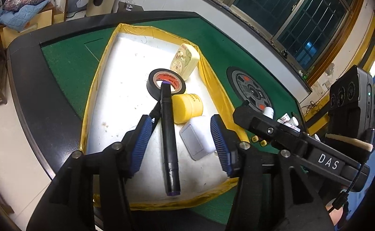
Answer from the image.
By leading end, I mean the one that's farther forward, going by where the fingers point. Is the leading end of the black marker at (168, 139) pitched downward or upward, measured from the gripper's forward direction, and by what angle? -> 35 degrees upward
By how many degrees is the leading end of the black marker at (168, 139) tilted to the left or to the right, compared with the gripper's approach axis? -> 6 degrees to the left
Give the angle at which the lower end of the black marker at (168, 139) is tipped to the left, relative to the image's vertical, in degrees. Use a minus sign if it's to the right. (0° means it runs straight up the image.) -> -4
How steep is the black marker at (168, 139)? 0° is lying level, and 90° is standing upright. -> 7 degrees
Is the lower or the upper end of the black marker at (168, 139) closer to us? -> The lower end
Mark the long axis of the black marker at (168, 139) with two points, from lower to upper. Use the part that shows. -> (173, 195) and (165, 81)
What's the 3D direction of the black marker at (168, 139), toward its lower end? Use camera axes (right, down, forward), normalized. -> [0.12, 0.90, -0.42]
